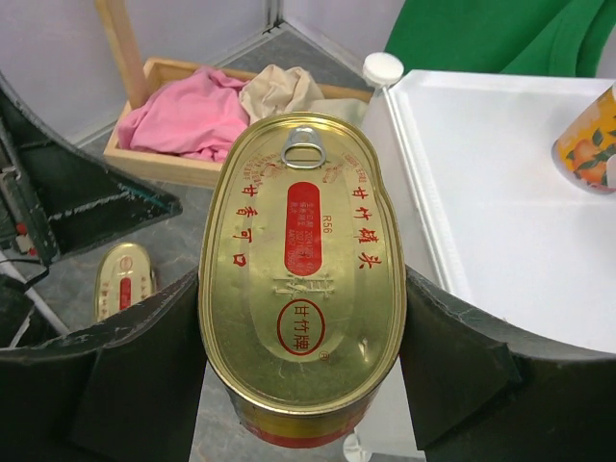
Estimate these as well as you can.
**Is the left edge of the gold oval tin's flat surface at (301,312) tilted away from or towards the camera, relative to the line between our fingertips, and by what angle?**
Towards by 2°

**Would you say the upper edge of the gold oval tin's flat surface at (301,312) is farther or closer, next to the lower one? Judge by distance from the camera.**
Farther

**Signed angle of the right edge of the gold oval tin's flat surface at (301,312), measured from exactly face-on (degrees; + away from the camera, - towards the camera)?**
2

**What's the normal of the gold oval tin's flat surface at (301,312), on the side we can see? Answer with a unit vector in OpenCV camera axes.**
[0.04, -0.35, -0.93]

